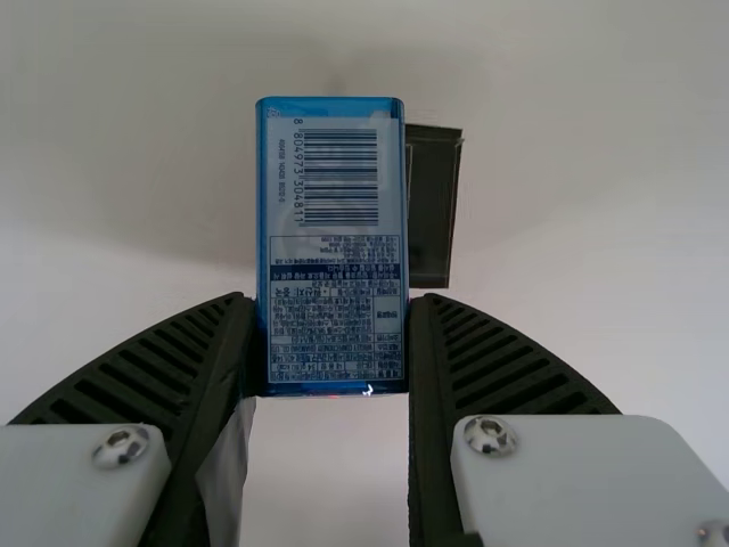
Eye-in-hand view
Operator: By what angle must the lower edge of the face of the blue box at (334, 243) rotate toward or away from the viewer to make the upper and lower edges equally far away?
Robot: Turn it away from the viewer by 4 degrees.
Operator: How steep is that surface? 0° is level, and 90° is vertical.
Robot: 14 degrees.
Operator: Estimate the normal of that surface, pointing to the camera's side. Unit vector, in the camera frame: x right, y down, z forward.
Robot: x=0.06, y=-0.01, z=-1.00
